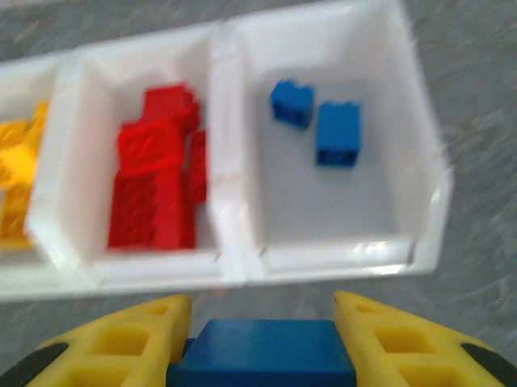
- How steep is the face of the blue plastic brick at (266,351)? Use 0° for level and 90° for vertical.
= 70 degrees
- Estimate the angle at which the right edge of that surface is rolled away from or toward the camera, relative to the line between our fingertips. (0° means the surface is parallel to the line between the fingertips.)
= toward by 1 degree
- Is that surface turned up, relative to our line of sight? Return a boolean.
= true
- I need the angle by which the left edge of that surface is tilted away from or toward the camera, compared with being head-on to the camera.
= away by 1 degree
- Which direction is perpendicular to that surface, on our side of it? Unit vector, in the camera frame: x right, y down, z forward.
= [-0.01, -1.00, -0.01]
